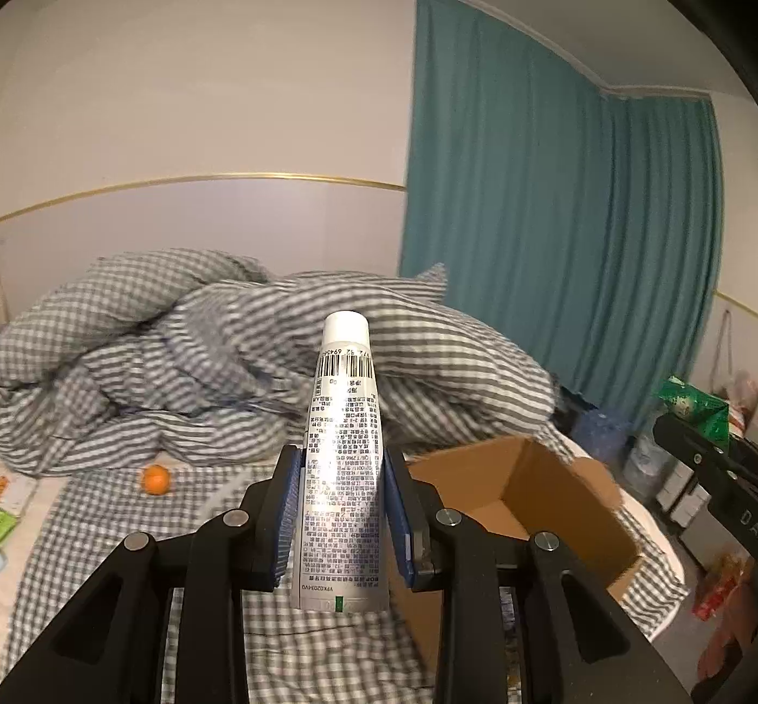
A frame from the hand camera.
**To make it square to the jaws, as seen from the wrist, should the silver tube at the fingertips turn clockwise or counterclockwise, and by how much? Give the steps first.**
Ends: upper 343,311; lower 342,612
Axis, lower to upper (right, down, forward): x=-0.05, y=-0.86, z=0.51
Fingers: x=-0.12, y=-0.21, z=0.97
Result: Turn it counterclockwise by 1 deg.

